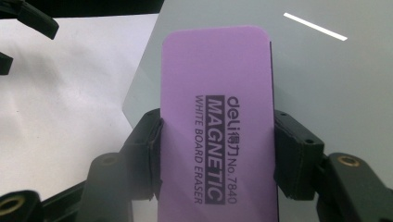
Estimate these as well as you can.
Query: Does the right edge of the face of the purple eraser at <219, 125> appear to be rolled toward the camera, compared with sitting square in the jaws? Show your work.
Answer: Normal (right, down, forward): x=-0.13, y=-0.15, z=-0.98
Line between the fingertips: x=1.00, y=0.01, z=0.01
Result: yes
